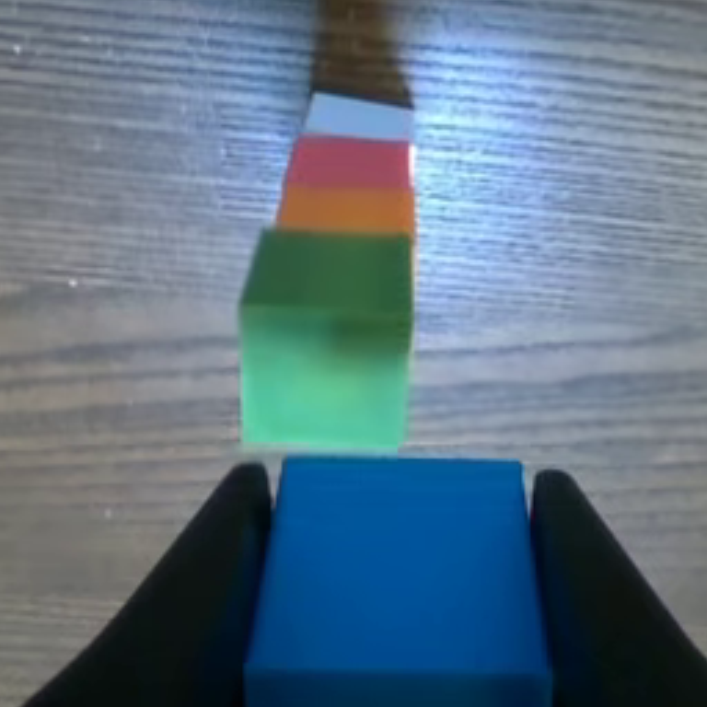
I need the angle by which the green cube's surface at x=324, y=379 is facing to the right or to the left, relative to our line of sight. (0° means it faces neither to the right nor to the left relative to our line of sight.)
left by 8 deg
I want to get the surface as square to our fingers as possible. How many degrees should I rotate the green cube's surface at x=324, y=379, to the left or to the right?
turn it right by 3 deg
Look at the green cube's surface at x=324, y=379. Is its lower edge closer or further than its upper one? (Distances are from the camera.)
further
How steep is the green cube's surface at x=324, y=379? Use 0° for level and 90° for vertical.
8 deg
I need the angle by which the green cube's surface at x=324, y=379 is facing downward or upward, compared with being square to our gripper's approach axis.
up by 10 deg
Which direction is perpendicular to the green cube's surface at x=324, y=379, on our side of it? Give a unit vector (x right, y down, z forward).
x=-0.10, y=0.43, z=-0.90
